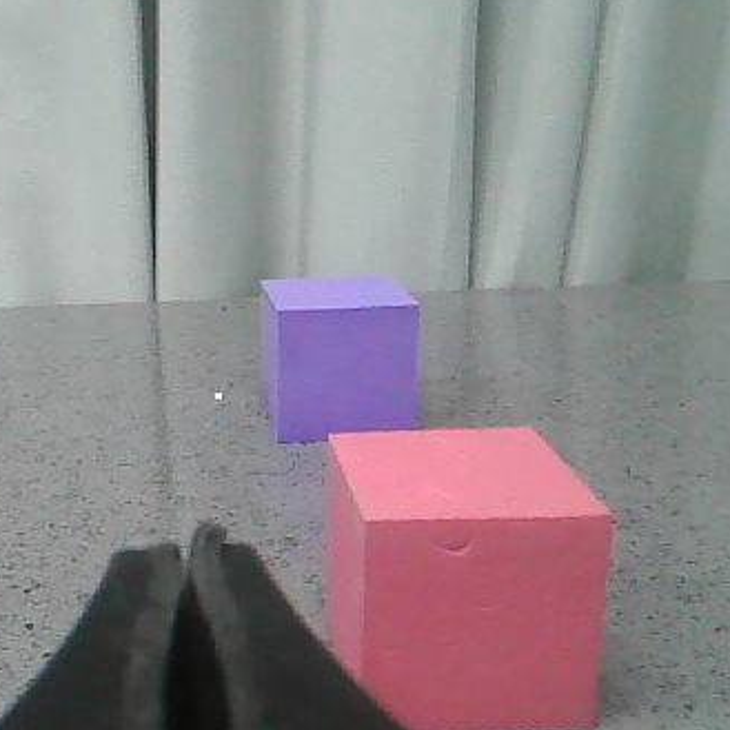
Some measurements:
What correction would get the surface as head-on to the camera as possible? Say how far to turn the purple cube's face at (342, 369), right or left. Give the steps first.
Normal (right, down, forward): [0.20, 0.30, -0.93]
Result: Turn it left by 11 deg.
